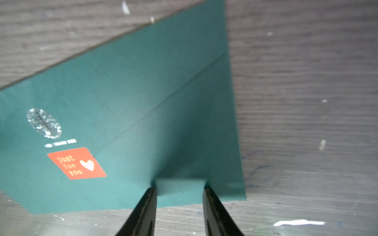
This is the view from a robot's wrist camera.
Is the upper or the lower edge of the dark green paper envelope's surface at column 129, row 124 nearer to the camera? The upper edge.
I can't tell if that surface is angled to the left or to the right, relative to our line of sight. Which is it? To the left.
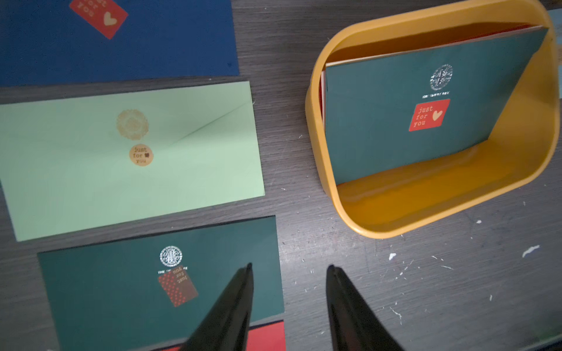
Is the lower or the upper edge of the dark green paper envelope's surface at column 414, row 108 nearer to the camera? The upper edge.
